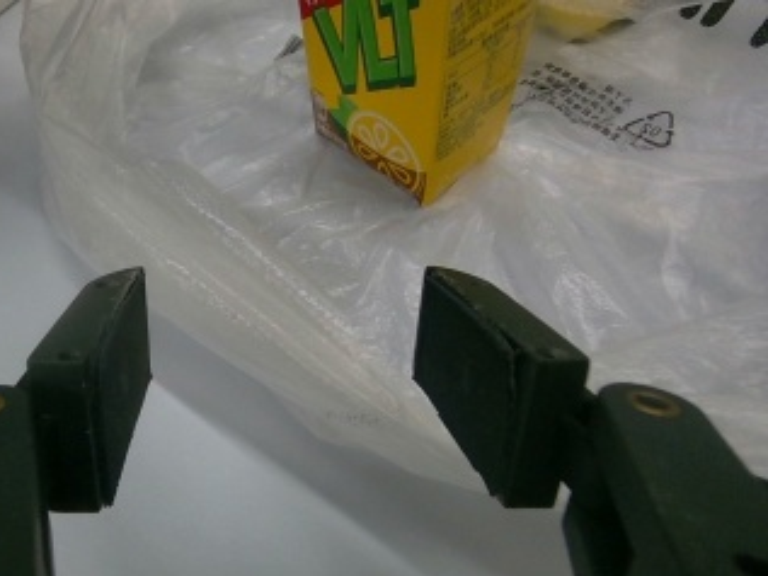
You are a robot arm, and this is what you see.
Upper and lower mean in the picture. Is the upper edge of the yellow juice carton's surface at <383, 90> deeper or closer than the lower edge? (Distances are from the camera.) Closer.
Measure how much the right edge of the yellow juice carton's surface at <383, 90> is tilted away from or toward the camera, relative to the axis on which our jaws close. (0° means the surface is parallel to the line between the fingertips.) 51° toward the camera.
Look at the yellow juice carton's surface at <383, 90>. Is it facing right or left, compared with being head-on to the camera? Left.
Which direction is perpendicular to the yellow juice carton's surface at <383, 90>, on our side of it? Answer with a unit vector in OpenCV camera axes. (-0.71, 0.59, -0.38)
